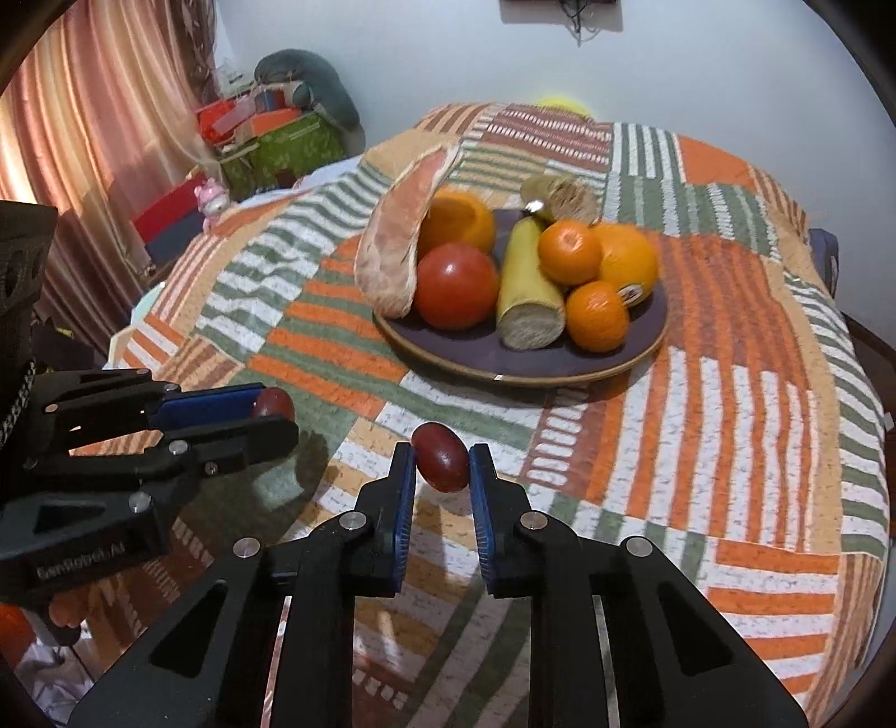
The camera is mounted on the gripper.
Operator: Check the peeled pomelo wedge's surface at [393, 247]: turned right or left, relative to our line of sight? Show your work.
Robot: Normal (right, down, forward): x=-0.40, y=0.04, z=-0.91
Result: Left.
